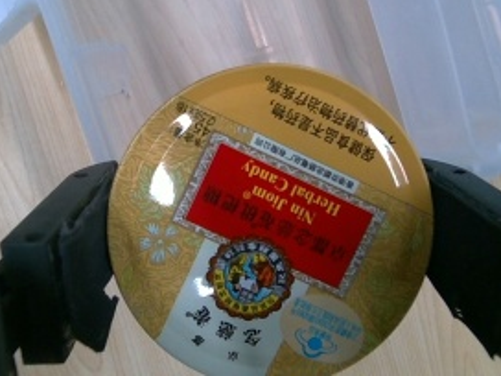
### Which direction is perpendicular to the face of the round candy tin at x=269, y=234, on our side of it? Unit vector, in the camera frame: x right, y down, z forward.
x=0.05, y=0.15, z=-0.99

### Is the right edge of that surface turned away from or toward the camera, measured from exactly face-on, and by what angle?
6° away.

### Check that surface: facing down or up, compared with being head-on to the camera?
Down.

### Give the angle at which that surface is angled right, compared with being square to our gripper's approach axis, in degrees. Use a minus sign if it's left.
0

